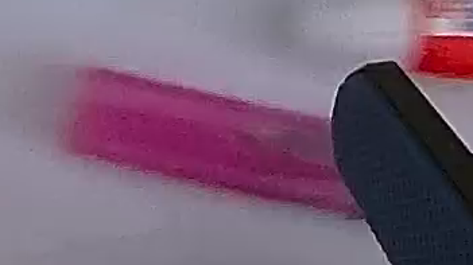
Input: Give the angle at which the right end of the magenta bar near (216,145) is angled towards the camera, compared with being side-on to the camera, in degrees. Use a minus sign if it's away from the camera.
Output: -8
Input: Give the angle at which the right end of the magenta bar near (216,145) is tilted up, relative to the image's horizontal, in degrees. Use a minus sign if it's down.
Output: -15
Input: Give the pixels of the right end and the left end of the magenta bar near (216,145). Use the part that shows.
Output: (367,183) and (66,100)
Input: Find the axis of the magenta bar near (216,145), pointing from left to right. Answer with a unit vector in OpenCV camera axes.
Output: (0.95, 0.28, 0.15)
